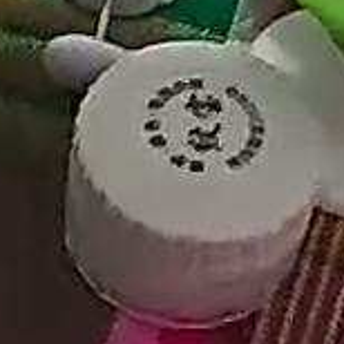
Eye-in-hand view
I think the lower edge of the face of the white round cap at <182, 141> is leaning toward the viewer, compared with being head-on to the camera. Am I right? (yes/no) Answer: yes
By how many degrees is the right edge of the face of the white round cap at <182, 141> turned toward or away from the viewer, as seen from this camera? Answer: 7 degrees away from the viewer
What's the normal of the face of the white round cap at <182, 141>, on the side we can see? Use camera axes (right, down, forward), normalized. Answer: x=0.09, y=-0.58, z=-0.81
